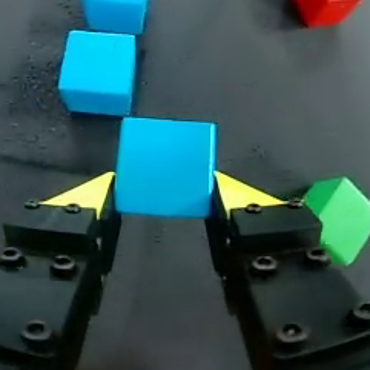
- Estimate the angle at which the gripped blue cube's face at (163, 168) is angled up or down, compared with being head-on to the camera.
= 9° up
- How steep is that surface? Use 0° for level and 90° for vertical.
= 5°
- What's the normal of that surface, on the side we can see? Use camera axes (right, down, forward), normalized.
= [0.05, -0.11, -0.99]
